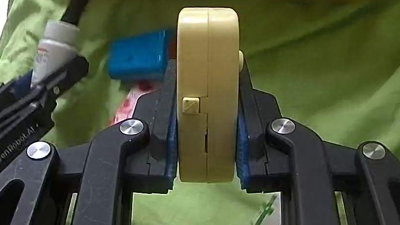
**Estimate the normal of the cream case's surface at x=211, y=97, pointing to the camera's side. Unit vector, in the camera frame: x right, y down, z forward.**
[-0.01, 0.38, -0.92]

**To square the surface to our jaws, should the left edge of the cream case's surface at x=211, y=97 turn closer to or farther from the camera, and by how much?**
0 degrees

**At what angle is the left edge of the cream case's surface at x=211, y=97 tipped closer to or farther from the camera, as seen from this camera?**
Closer by 2 degrees

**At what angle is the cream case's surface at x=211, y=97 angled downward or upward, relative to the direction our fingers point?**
Up by 15 degrees

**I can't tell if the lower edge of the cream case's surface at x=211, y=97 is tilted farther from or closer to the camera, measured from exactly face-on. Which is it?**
Farther

